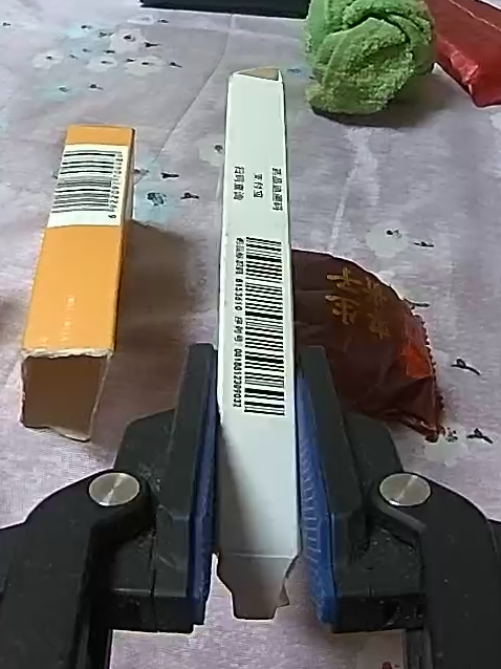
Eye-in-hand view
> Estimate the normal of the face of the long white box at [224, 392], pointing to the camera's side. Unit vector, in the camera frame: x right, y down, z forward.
x=0.11, y=-0.46, z=-0.88
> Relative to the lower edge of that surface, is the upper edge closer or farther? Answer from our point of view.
Farther.
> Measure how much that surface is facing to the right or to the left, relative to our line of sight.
4° to the right.
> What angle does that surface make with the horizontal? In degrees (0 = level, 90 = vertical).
11°.
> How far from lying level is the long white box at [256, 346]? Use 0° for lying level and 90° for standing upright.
11°.
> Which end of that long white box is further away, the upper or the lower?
The upper end.
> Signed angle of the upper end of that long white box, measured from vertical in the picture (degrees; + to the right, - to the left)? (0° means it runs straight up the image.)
-1
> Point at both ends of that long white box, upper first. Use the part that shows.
[252, 69] and [259, 620]
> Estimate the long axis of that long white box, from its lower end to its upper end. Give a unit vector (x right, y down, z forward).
x=-0.01, y=-0.89, z=0.46
